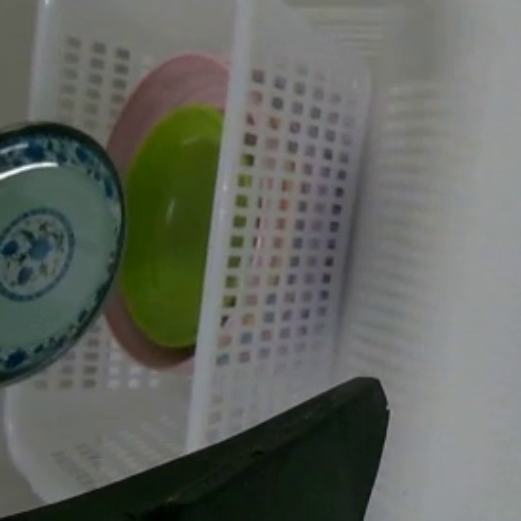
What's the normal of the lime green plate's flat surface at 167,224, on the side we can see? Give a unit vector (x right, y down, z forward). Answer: (-0.53, -0.05, -0.85)
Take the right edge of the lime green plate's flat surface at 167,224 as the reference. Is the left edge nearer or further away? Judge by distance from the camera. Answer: further away
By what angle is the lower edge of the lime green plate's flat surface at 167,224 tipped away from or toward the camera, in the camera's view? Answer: 6 degrees toward the camera
